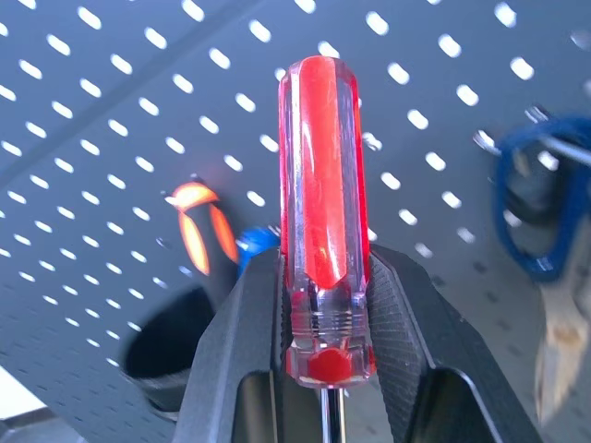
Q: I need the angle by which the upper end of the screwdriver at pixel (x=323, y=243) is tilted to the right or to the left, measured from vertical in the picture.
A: Left by 4°.
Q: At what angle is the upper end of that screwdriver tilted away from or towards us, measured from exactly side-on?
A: Away by 9°.
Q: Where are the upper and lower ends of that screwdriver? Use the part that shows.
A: (x=310, y=56) and (x=336, y=442)
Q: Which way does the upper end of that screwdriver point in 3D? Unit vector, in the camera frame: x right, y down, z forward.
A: (-0.05, -0.98, 0.18)
